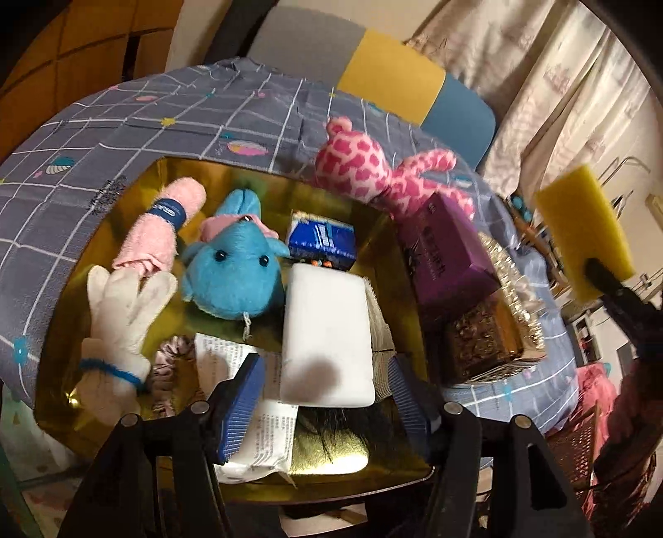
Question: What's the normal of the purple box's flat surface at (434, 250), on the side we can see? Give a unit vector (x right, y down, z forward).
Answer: (-0.88, -0.28, -0.38)

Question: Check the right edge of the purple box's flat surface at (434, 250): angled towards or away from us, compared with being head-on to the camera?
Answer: Towards.

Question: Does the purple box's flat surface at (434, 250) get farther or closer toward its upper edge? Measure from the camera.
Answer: Farther.

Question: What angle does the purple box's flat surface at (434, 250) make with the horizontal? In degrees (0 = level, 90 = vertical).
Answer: 84 degrees.

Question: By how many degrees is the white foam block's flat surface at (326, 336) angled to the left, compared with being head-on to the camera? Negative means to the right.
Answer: -22

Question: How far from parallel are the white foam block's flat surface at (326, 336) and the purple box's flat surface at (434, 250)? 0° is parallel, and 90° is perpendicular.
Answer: 84 degrees.

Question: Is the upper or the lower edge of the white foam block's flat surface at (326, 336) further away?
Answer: Upper.

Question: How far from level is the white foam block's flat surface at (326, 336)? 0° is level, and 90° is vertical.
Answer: 3 degrees.

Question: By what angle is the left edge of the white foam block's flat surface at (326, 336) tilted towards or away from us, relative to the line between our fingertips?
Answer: 20 degrees towards.

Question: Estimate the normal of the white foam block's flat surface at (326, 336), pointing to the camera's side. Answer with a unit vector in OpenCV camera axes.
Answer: (0.37, -0.51, -0.77)

